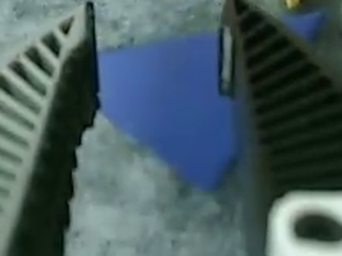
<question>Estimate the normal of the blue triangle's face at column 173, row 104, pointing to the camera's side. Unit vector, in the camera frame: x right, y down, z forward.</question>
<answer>x=-0.11, y=0.01, z=-0.99</answer>
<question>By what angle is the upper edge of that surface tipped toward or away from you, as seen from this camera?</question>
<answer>1° away.</answer>
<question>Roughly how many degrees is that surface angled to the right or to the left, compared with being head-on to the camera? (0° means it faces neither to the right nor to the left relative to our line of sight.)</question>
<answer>6° left.</answer>
